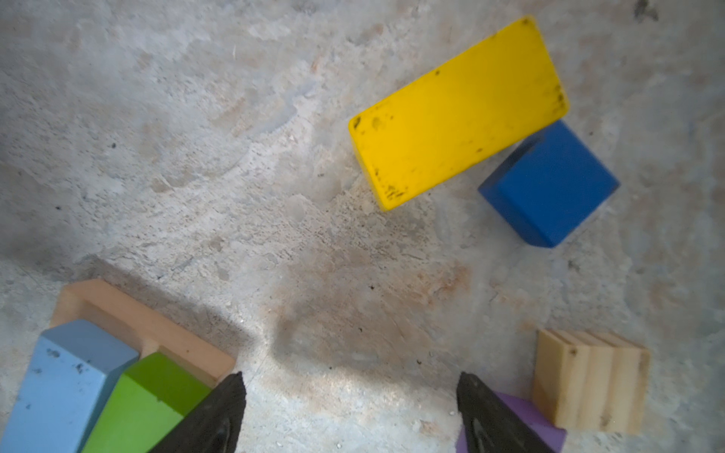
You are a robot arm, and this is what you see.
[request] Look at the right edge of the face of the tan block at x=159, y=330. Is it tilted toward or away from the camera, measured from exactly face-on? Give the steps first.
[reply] Normal (right, down, forward): [0.47, -0.87, -0.13]
Result: away
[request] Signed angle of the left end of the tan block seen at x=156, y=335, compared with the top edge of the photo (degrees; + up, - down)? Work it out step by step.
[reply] Ends: left x=65, y=285; right x=229, y=374
Result: 29
